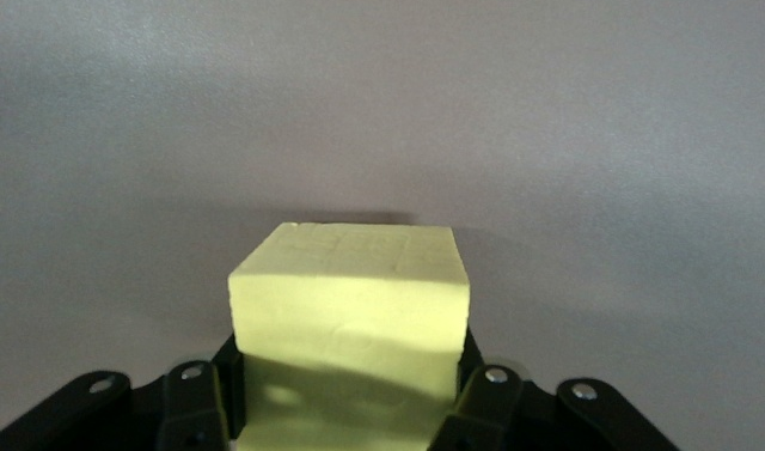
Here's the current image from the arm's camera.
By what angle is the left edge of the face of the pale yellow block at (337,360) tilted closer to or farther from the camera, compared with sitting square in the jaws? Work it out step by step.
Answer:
Normal (right, down, forward): x=-0.07, y=0.29, z=-0.95
Line between the fingertips: x=1.00, y=-0.02, z=-0.01
Result: 4° farther.
